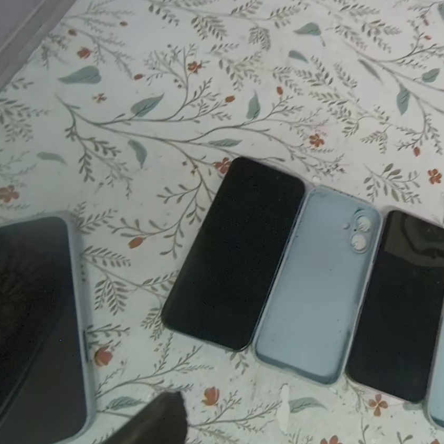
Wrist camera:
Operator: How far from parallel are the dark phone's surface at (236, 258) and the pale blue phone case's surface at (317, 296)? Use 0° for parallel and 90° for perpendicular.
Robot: 2°
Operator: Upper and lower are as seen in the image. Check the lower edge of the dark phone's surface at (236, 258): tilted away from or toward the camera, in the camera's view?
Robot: Toward the camera
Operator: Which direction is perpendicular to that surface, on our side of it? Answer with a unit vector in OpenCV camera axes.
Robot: [-0.13, -0.32, -0.94]
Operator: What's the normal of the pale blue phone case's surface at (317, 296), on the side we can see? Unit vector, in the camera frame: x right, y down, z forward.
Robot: [-0.10, -0.31, -0.94]
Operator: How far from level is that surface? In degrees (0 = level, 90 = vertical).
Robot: 1°
